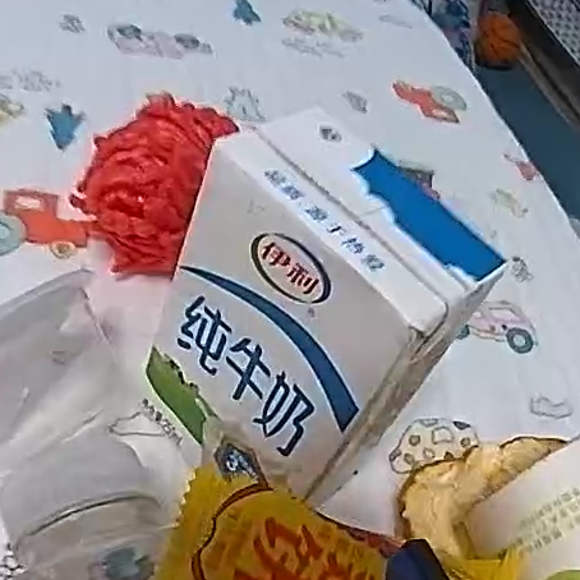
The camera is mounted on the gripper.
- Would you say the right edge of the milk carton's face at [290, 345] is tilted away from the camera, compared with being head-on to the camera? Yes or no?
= No
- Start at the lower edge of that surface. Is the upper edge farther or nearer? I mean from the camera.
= Nearer
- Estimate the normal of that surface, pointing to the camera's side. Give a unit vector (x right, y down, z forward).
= (-0.65, 0.38, -0.66)
